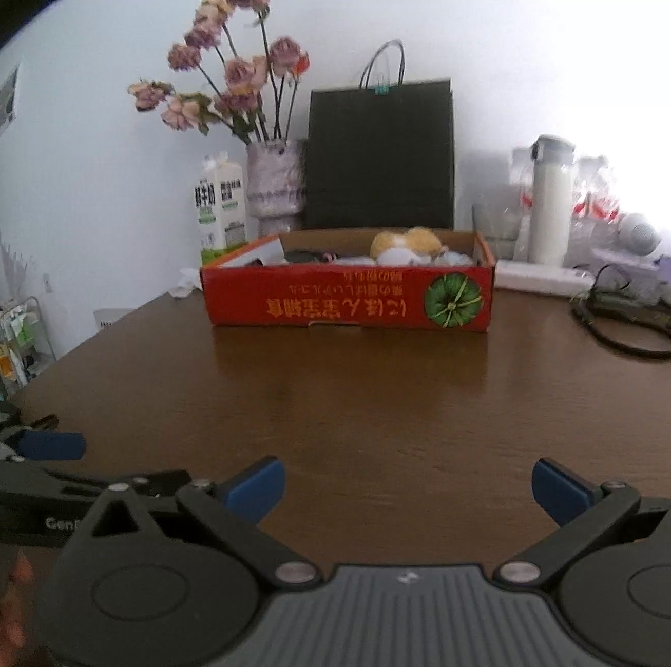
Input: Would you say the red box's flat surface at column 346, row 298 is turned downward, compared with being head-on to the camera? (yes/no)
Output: yes
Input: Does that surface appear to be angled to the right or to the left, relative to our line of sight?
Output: left
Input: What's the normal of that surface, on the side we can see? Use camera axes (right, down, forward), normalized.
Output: x=-0.27, y=0.46, z=-0.85
